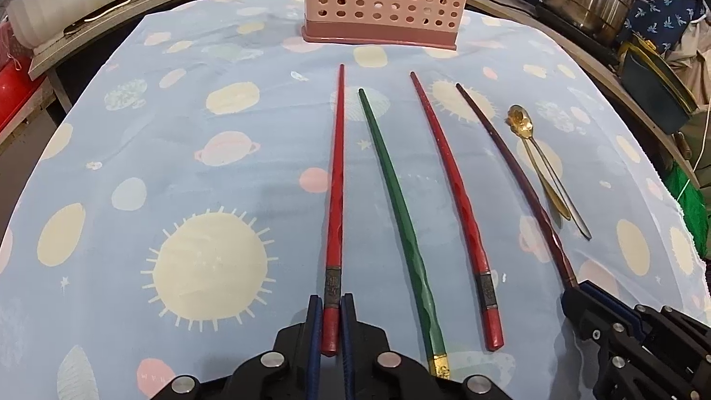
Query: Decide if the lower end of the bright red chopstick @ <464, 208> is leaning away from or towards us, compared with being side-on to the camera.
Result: Towards us.
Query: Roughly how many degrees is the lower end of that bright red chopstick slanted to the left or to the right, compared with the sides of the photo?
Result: To the right by 17°.
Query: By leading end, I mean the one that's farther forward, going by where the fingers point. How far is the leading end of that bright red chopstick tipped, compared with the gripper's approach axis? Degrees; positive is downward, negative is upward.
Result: -43
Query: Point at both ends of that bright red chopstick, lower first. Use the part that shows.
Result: <496, 350> and <411, 72>
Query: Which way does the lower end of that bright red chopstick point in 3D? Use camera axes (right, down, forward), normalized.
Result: (0.06, 0.79, -0.60)
